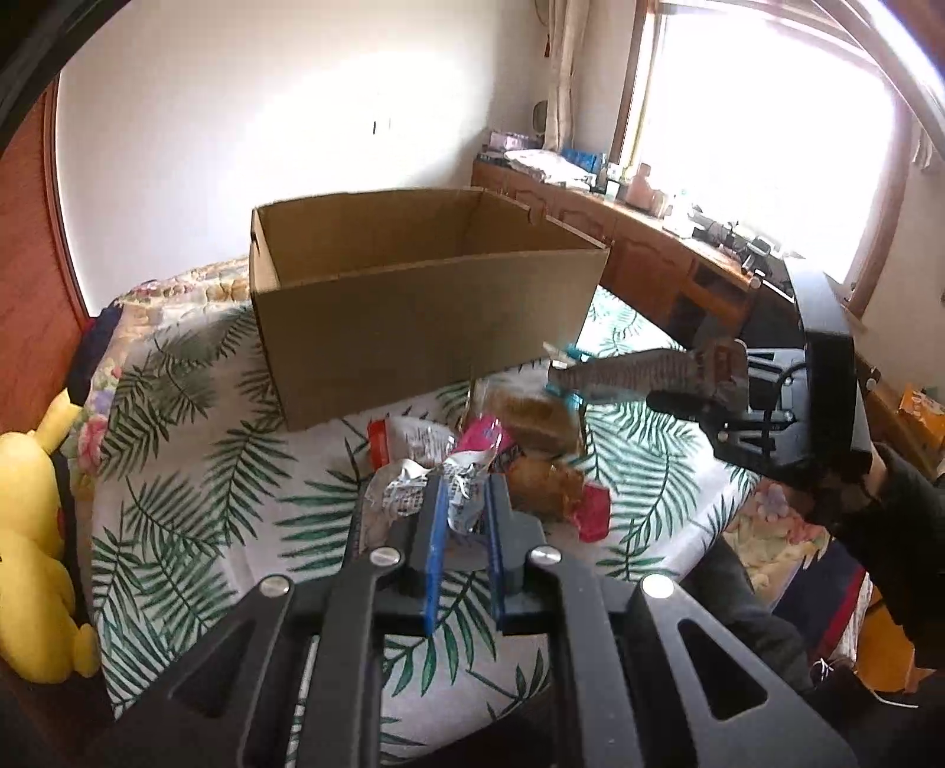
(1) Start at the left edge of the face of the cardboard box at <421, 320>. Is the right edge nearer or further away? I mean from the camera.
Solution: Further away.
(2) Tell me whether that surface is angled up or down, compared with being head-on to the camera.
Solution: Down.
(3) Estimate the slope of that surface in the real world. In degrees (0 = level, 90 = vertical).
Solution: 87°.
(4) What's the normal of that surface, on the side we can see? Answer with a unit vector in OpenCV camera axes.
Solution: x=0.50, y=0.65, z=-0.57
